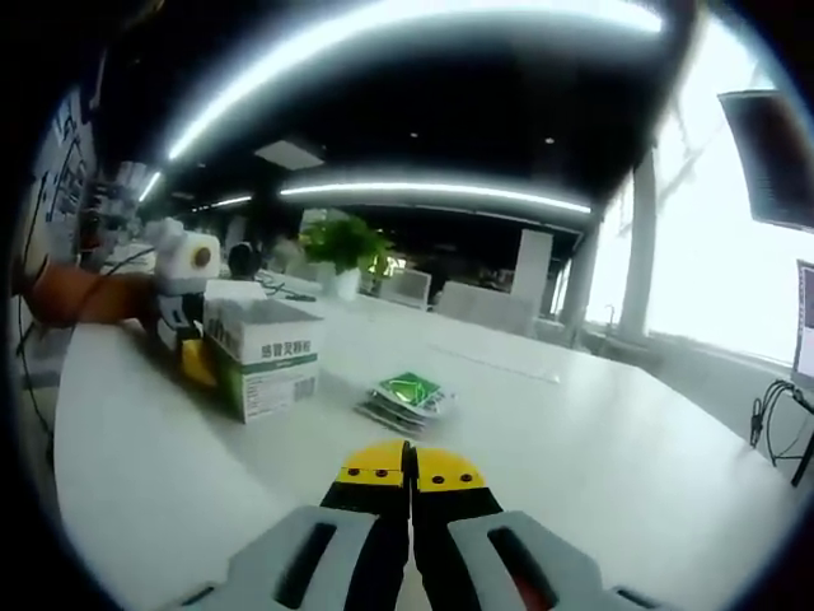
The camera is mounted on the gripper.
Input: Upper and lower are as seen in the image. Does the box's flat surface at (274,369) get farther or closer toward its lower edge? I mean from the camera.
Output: farther
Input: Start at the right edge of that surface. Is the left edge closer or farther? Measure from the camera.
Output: closer
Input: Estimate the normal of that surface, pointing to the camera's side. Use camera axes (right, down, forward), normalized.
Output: [0.86, 0.22, -0.46]
